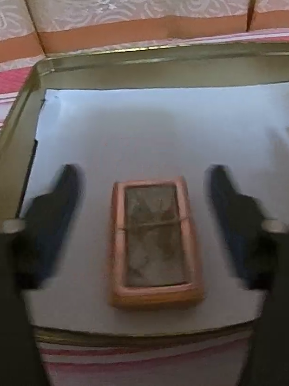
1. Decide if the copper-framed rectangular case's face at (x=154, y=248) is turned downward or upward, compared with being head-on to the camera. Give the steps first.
Normal (right, down, forward): x=-0.04, y=-0.59, z=-0.81
Result: Up
